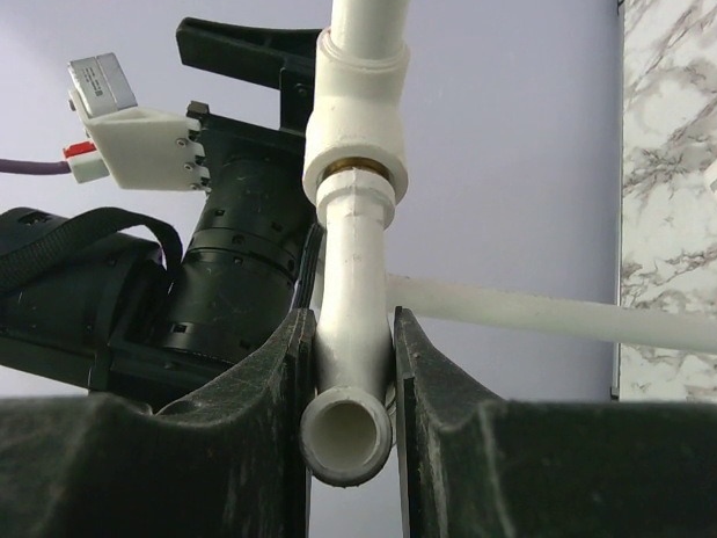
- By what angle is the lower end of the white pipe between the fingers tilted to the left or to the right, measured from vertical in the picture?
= to the left by 2°
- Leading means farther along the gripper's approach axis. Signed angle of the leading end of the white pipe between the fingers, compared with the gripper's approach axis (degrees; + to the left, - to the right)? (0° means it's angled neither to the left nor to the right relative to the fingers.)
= -1
